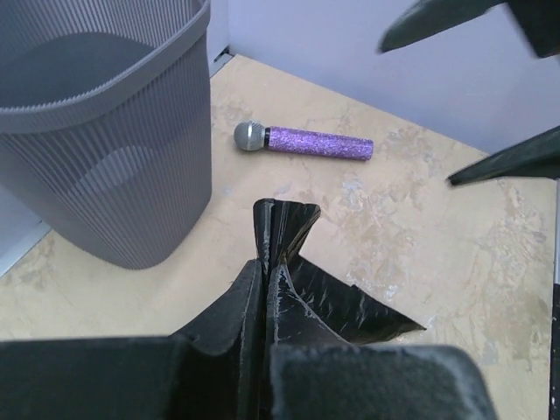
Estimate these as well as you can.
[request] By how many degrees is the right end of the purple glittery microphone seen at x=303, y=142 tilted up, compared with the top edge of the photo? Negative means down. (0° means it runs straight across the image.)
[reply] -7
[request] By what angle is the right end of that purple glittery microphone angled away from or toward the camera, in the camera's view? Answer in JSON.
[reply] {"direction": "away", "degrees": 9}
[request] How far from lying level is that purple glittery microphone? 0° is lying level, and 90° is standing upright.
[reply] 4 degrees
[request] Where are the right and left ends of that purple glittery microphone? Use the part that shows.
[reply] x=372, y=151 and x=234, y=133
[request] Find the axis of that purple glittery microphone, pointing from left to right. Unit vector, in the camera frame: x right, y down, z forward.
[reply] (0.99, 0.10, 0.11)
